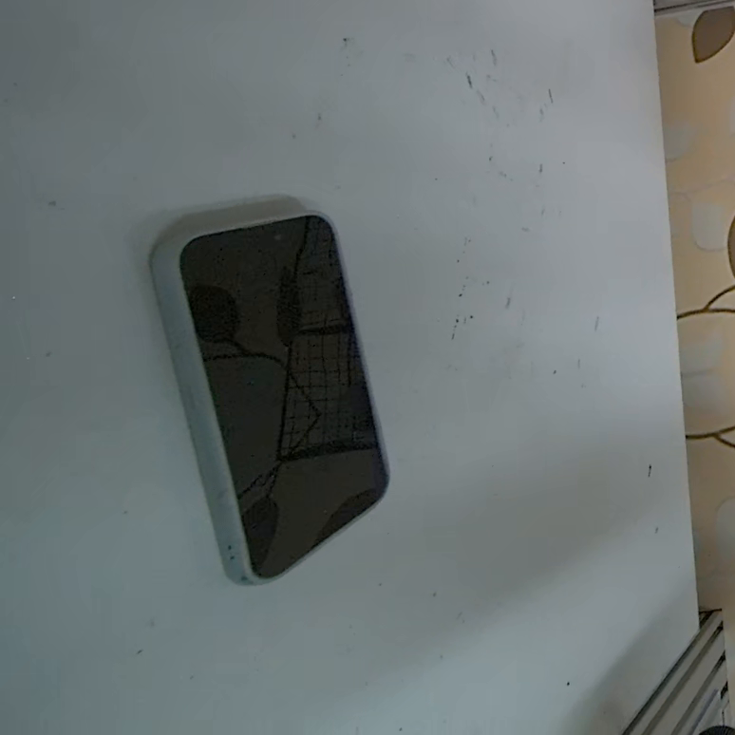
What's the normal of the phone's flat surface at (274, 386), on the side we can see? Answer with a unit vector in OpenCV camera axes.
x=0.71, y=-0.07, z=-0.70
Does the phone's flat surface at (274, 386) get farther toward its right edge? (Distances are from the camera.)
Yes
